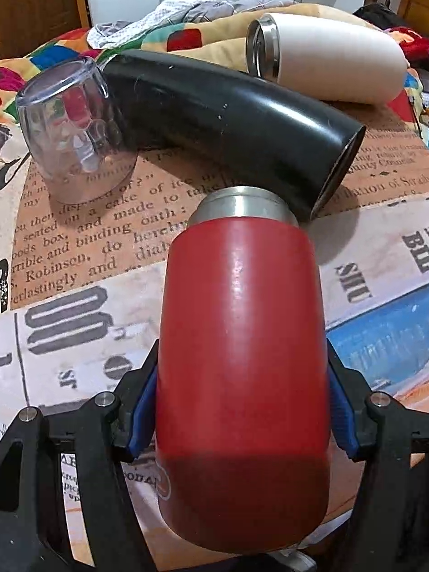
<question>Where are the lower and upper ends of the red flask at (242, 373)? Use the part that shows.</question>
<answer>(247, 553) and (238, 186)</answer>
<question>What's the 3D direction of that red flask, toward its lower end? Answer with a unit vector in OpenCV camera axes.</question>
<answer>x=-0.02, y=0.92, z=-0.39</answer>
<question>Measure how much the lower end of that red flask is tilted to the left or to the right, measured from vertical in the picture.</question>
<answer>1° right</answer>
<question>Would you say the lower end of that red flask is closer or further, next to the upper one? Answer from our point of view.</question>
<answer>closer</answer>
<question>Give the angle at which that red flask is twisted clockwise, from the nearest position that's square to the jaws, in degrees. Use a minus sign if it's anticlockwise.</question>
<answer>-2</answer>
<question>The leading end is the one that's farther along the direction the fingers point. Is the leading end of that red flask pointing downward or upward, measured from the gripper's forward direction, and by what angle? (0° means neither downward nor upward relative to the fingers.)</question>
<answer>49° up</answer>
